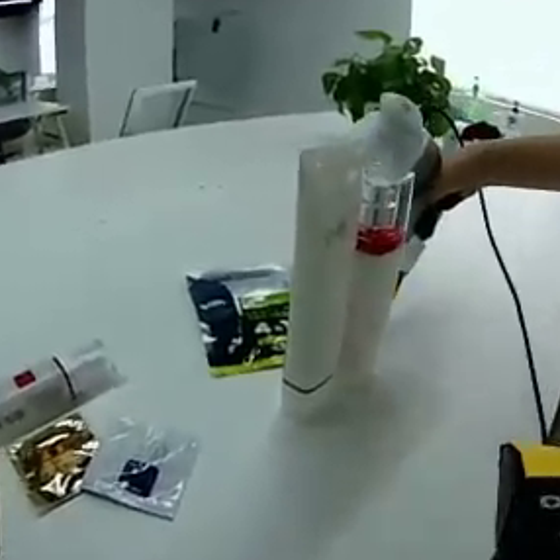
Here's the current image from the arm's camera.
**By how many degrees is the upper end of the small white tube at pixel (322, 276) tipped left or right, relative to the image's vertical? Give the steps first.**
Ends: upper (337, 138); lower (301, 413)
Result: right by 7 degrees

